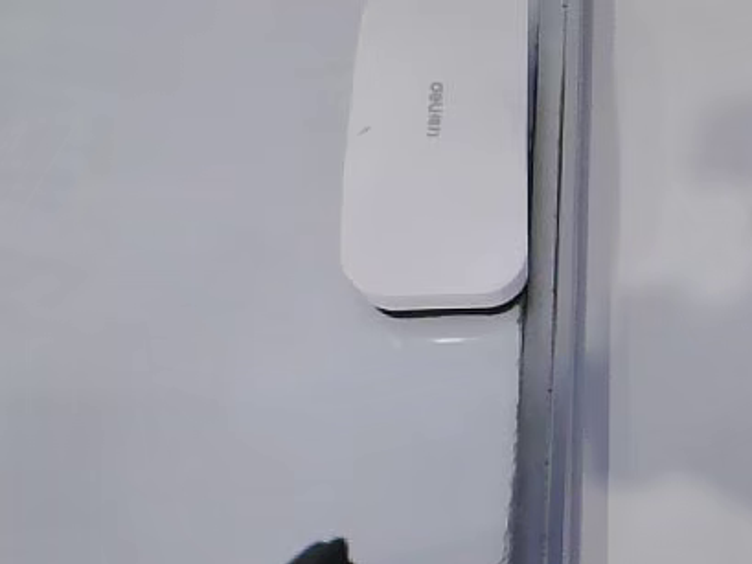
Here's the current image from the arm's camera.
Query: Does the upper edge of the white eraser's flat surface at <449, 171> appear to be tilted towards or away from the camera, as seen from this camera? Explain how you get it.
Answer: Normal (right, down, forward): [-0.23, -0.48, -0.85]
Result: away
